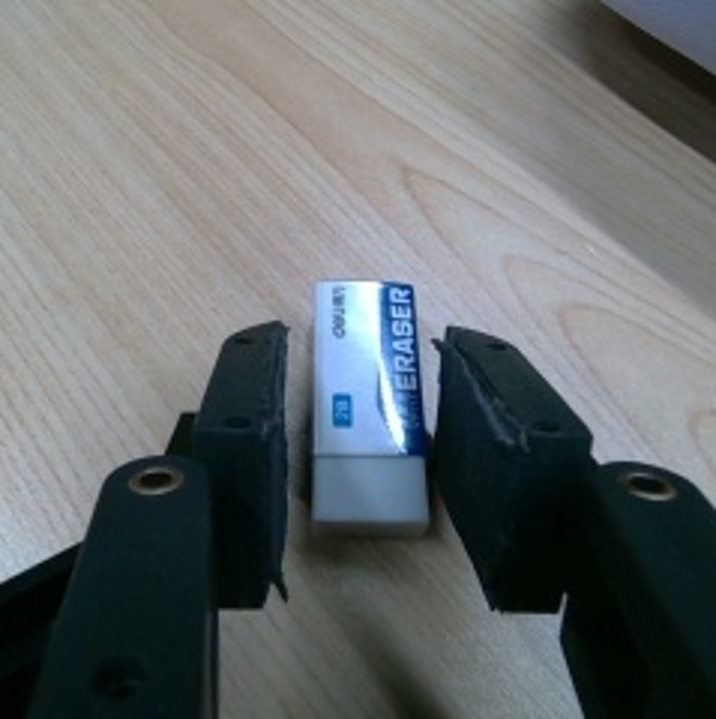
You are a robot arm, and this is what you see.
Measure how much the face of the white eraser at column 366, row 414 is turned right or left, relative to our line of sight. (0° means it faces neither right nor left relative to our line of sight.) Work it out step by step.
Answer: Normal (right, down, forward): x=0.10, y=-0.44, z=-0.89
Result: right by 7 degrees
